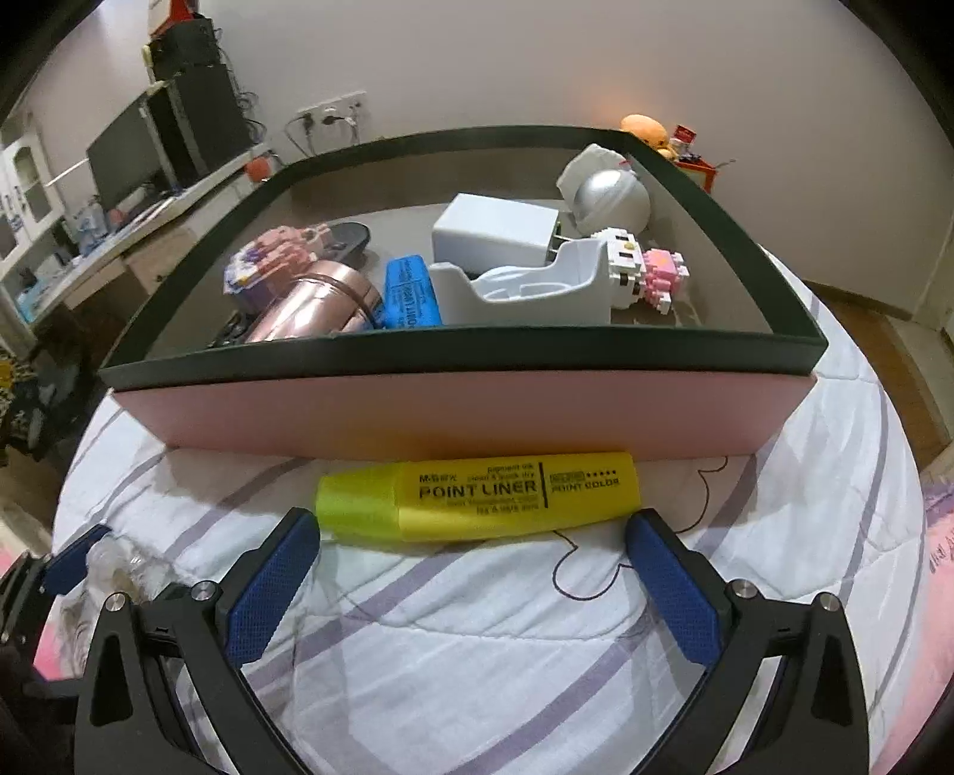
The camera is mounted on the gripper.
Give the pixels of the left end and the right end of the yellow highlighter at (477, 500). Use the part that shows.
(315, 506) and (638, 480)
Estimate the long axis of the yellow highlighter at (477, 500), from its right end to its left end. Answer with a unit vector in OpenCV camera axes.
[-1.00, 0.09, 0.02]
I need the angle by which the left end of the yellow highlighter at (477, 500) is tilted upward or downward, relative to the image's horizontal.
5 degrees down
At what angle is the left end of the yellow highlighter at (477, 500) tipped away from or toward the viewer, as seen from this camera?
3 degrees away
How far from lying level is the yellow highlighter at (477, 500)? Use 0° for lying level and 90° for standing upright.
1 degree
